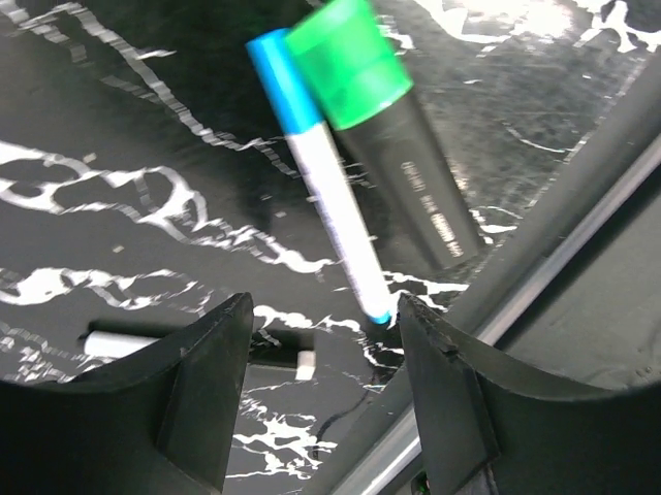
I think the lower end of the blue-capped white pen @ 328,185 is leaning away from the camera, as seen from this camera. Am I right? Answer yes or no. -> Yes.
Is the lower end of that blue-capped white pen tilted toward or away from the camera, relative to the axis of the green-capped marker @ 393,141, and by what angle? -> 2° away from the camera.
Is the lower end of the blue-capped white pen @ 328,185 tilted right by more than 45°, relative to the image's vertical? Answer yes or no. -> No.
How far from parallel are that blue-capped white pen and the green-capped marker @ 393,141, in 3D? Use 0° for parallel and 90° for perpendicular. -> 13°.
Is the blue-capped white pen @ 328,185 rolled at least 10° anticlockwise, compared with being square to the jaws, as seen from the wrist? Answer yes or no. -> Yes.
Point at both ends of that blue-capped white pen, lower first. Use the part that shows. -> 384,323 and 266,33
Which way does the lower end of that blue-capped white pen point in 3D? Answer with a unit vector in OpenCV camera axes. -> (0.35, 0.77, 0.54)
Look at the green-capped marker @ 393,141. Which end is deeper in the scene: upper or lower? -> The lower end.
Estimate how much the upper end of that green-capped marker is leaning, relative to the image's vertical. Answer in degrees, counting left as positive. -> 31
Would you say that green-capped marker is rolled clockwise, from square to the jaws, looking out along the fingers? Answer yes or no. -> No.
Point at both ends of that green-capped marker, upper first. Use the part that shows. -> 314,10 and 463,261
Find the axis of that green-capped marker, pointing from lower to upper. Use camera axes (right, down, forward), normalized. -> (-0.55, -0.67, -0.50)
